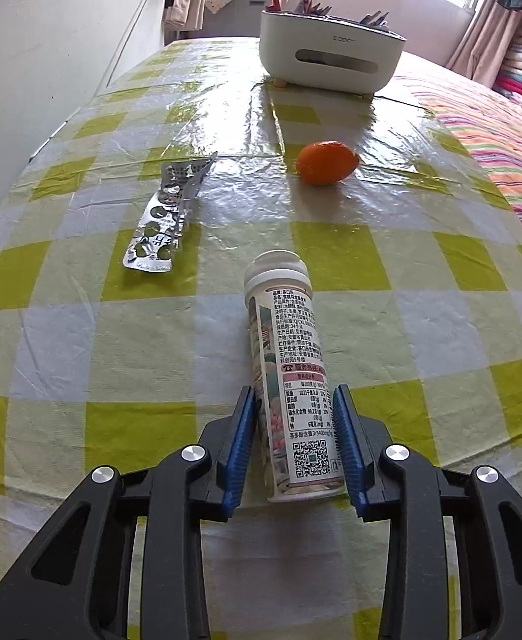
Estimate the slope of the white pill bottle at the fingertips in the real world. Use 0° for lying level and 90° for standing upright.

6 degrees

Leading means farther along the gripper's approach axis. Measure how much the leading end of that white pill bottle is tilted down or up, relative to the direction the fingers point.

41 degrees up

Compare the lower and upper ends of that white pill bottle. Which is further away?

the upper end

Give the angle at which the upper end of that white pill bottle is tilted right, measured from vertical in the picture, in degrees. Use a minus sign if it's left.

-9

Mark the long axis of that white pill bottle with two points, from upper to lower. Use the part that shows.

<270, 250> and <311, 499>

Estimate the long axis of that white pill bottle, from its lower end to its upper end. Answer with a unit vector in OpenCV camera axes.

x=-0.09, y=-0.82, z=0.57

